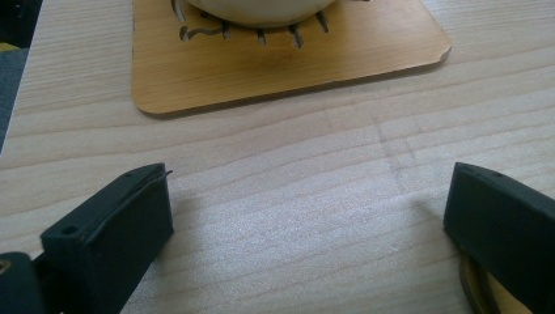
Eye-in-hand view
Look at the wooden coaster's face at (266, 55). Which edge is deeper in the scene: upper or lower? Upper
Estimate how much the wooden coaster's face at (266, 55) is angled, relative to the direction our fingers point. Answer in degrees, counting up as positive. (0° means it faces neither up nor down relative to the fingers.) 44
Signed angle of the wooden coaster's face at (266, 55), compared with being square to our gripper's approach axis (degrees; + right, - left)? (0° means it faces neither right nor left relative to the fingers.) -1
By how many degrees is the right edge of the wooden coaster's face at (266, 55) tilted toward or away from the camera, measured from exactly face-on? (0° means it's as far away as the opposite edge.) Toward by 3 deg
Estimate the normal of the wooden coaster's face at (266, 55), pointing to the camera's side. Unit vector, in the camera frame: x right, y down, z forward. x=-0.01, y=-0.44, z=-0.90
